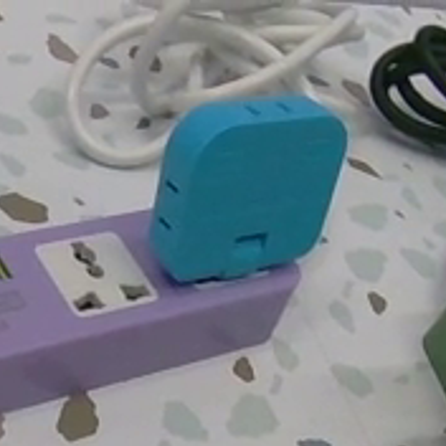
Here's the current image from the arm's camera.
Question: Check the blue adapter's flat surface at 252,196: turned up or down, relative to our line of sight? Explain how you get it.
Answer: Normal (right, down, forward): [0.53, 0.50, -0.69]
Result: Down

